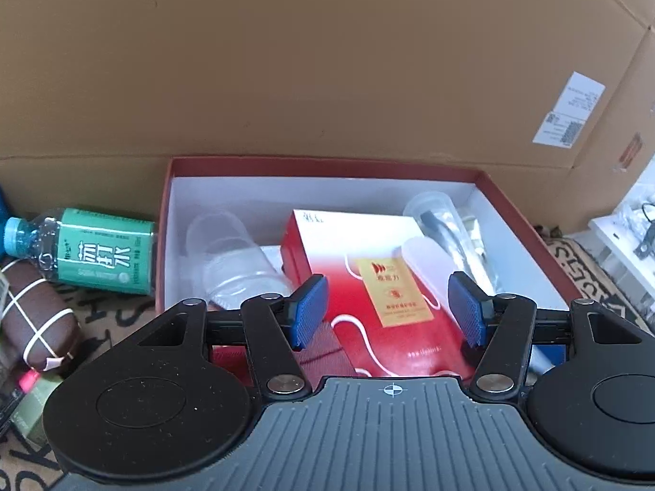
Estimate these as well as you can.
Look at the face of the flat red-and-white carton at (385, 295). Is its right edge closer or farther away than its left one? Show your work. Normal (right, down, forward): (0.30, -0.66, -0.69)
Result: Farther away.
